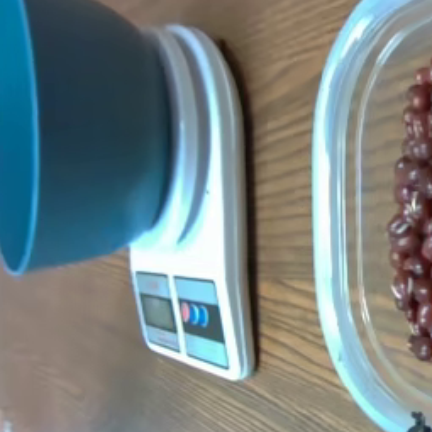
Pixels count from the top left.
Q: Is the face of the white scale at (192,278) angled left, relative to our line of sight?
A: Yep.
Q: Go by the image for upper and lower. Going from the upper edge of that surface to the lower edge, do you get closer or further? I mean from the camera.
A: Further.
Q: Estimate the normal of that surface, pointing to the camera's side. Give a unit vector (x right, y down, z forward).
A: (-0.91, 0.10, -0.41)
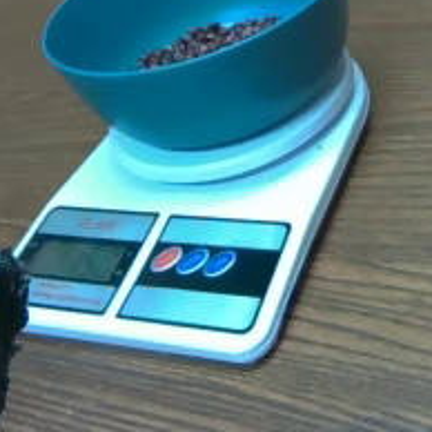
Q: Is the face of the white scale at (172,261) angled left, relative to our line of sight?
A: Yep.
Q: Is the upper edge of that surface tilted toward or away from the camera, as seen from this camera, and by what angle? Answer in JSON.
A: {"direction": "away", "degrees": 39}
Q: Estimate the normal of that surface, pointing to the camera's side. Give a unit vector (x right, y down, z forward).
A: (-0.36, -0.62, -0.69)
